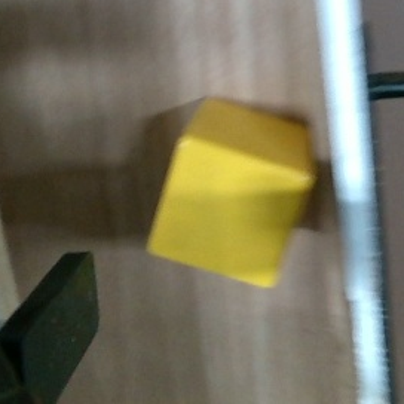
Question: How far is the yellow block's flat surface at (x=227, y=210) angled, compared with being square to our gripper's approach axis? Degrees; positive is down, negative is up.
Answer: 7

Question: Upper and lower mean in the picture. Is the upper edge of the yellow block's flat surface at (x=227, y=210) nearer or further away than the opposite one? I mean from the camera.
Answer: Nearer.

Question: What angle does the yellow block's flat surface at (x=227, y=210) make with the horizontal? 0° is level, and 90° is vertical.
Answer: 1°.

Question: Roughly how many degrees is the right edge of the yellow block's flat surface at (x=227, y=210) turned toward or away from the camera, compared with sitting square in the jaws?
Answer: Toward by 5°.

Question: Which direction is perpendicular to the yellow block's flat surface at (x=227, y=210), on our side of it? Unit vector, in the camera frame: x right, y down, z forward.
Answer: [-0.23, 0.47, -0.85]

